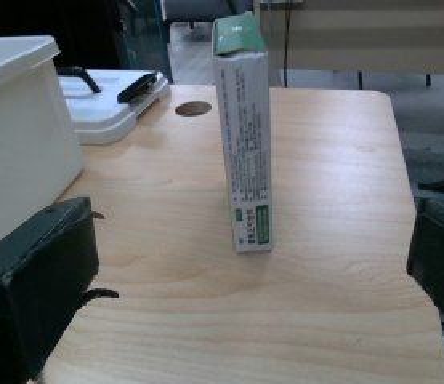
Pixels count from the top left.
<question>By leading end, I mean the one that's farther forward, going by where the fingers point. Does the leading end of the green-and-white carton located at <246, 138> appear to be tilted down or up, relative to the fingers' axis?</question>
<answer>Down</answer>
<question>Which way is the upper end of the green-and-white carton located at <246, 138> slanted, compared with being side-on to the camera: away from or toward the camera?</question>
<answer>Toward the camera</answer>
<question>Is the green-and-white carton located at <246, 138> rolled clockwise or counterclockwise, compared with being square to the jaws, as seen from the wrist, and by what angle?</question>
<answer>Counterclockwise by 6 degrees</answer>
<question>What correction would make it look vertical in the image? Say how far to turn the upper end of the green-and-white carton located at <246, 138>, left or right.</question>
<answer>Turn it right by 4 degrees</answer>
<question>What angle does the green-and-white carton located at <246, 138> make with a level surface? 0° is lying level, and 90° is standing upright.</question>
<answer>88 degrees</answer>
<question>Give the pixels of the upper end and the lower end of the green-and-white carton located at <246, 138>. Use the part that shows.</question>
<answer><238, 13> and <254, 252></answer>
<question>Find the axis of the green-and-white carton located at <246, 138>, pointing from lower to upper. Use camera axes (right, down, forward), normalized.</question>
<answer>x=-0.10, y=-0.80, z=-0.59</answer>
